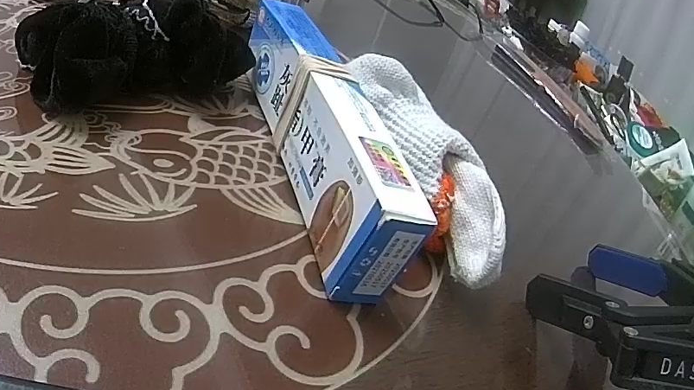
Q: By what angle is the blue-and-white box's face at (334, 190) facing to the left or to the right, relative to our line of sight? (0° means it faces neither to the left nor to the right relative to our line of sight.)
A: left by 60°
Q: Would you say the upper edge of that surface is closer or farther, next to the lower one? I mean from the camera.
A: farther
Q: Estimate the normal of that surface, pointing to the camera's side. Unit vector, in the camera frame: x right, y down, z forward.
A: x=-0.84, y=-0.13, z=-0.52
